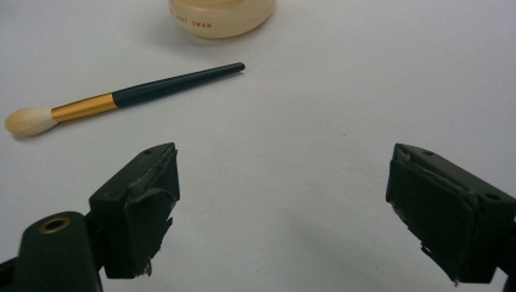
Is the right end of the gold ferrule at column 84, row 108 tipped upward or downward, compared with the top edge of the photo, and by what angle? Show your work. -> Ends: right column 113, row 100; left column 52, row 116
Result: Upward by 15 degrees
